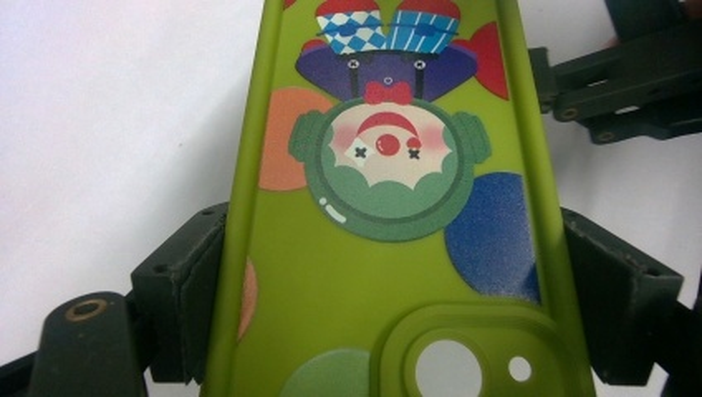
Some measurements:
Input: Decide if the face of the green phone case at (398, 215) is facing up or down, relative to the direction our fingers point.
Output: up
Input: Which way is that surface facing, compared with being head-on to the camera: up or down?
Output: up
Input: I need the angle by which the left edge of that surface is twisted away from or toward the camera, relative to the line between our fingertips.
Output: away by 1°
